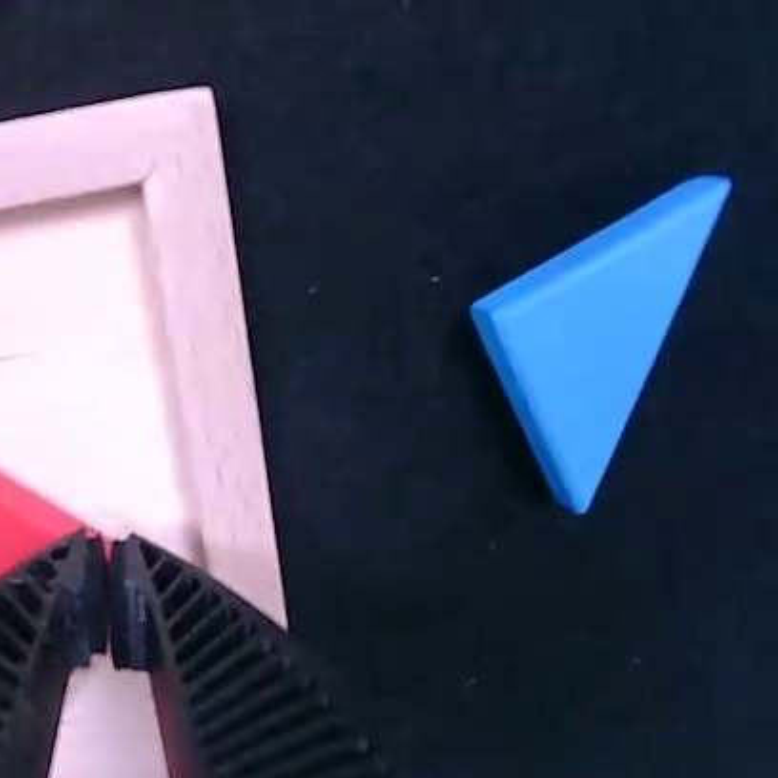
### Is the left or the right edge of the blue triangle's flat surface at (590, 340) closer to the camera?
left

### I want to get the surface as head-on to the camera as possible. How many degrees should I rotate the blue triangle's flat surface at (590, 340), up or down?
turn it 16° up

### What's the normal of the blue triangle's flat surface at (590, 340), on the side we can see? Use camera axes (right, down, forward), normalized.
x=0.35, y=0.28, z=-0.89

